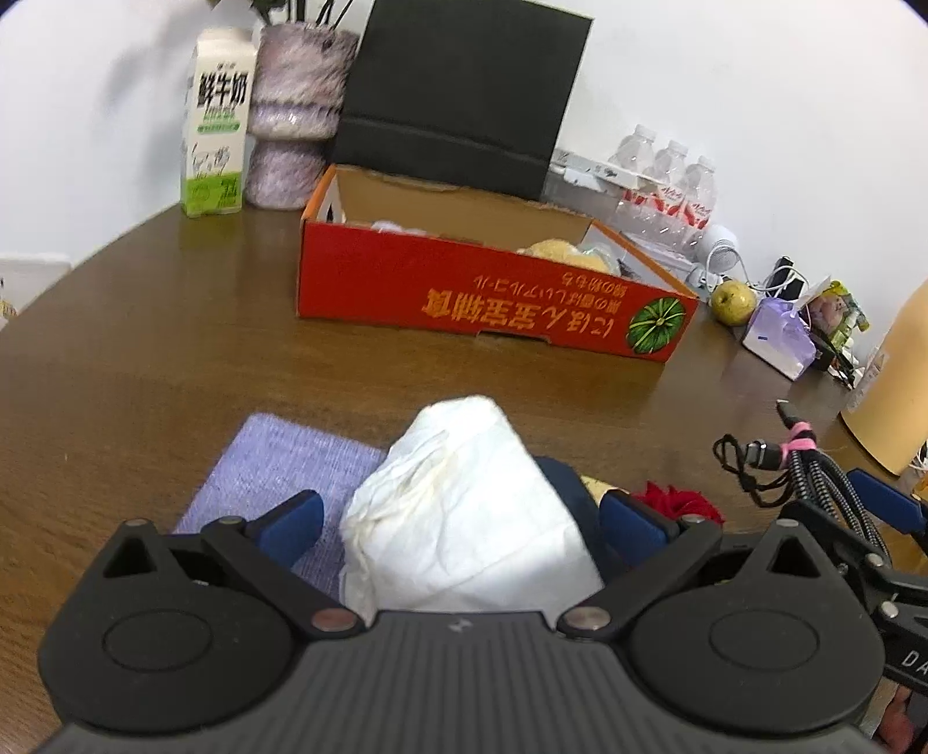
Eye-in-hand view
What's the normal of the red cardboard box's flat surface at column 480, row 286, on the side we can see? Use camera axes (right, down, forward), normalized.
x=0.18, y=0.63, z=-0.75
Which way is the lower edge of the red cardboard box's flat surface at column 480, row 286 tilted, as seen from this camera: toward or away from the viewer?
Away from the viewer
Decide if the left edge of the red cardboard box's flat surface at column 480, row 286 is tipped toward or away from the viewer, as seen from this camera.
Toward the viewer
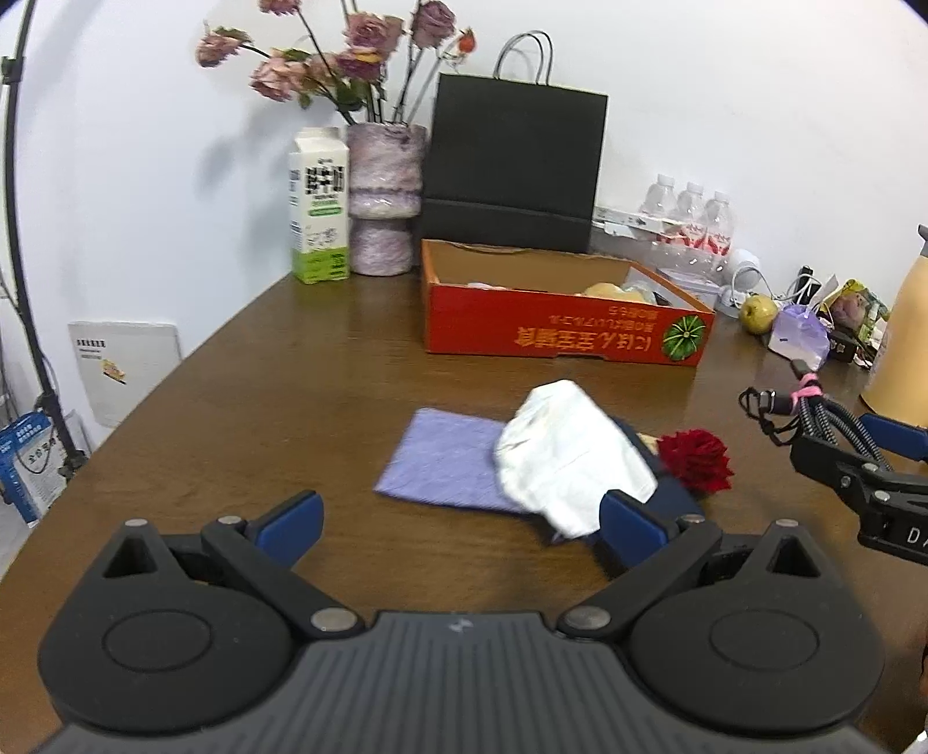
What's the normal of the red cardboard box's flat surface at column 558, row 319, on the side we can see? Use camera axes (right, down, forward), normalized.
x=0.11, y=0.52, z=-0.85
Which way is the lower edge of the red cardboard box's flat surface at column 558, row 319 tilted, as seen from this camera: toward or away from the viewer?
Away from the viewer
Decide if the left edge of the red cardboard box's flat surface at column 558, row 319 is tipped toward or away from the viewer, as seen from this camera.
Toward the viewer
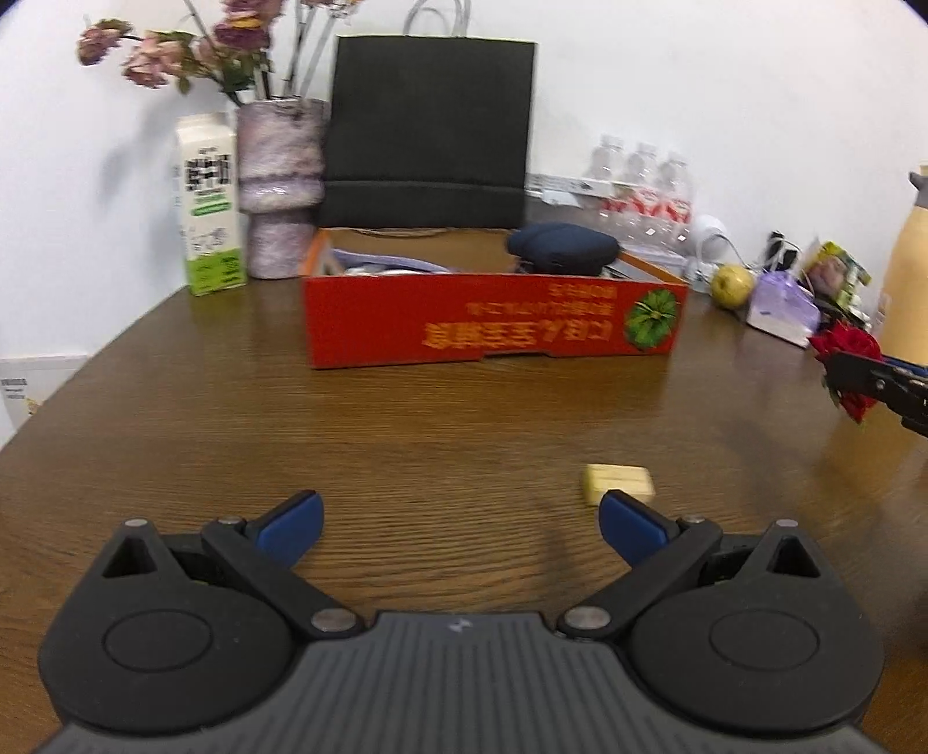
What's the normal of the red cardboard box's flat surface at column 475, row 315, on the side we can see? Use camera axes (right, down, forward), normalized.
x=0.23, y=0.51, z=-0.83
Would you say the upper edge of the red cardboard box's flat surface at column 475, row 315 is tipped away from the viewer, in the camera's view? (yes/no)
No
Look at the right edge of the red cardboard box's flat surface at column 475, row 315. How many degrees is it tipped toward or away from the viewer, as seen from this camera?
Away from the viewer by 16°
